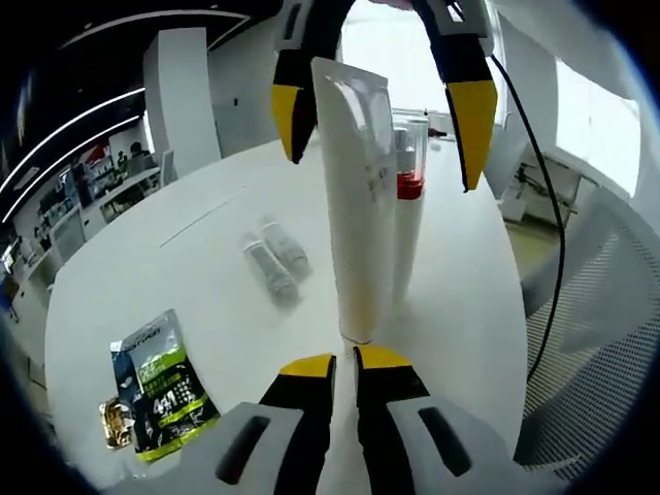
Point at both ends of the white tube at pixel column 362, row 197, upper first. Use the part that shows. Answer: column 349, row 54 and column 365, row 342
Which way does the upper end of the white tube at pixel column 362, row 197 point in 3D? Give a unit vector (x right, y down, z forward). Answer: x=-0.11, y=-0.82, z=-0.56
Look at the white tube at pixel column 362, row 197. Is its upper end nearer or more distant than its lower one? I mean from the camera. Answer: Nearer
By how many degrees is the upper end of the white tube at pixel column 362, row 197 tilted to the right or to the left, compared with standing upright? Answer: 3° left
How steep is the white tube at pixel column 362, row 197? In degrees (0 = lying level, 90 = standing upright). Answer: 87°
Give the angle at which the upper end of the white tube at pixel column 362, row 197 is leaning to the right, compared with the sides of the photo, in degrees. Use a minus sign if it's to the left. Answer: -3
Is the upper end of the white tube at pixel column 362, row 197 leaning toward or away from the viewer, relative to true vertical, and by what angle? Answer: 2° away
